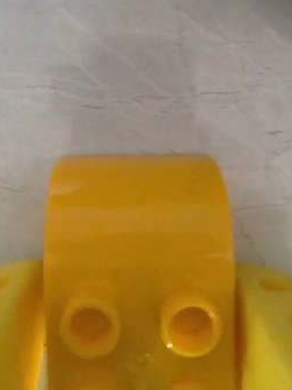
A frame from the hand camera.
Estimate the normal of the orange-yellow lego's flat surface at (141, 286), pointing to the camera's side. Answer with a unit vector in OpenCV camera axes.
[0.05, 0.16, -0.99]
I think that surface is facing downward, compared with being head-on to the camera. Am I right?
yes
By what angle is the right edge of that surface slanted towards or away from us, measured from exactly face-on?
3 deg away from us
